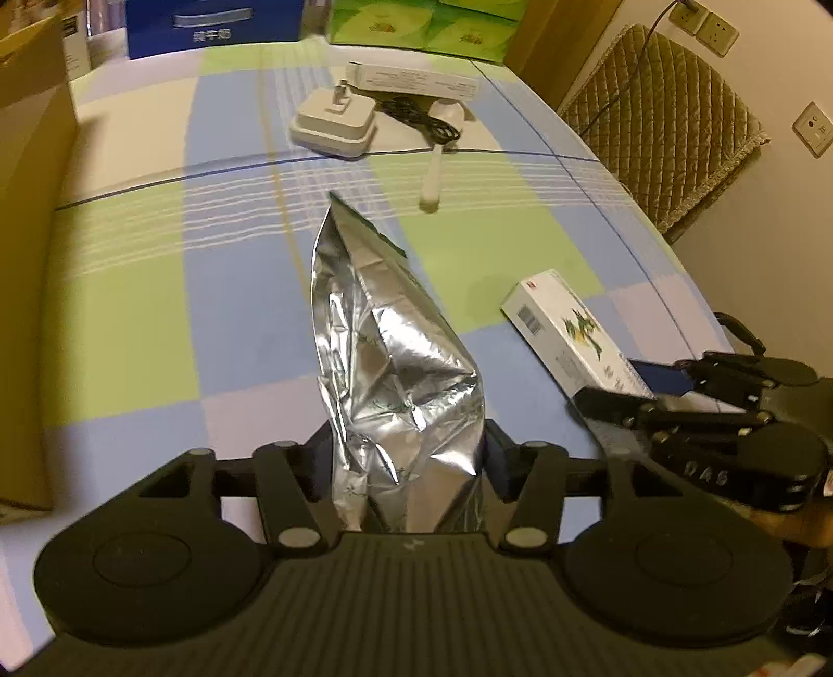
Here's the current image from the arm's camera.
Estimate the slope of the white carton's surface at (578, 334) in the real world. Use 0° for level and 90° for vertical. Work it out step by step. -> Normal (right, down, forward): (0.24, -0.49, -0.84)
Up: (0.28, -0.45, -0.85)
Result: 3°.
